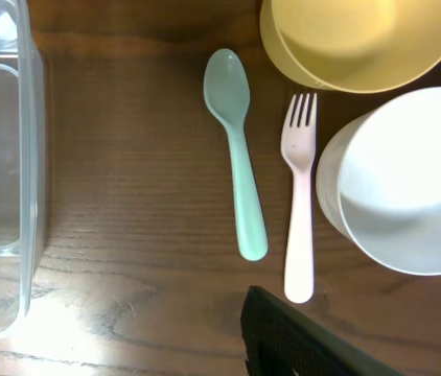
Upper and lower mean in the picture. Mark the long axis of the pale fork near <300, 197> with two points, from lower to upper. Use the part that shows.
<301, 304> and <297, 93>
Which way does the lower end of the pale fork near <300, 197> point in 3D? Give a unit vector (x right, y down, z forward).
[0.04, 0.99, 0.11]
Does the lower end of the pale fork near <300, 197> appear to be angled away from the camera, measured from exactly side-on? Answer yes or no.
Yes
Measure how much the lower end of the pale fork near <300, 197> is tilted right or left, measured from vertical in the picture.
1° right
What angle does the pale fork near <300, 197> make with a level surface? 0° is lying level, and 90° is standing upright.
0°
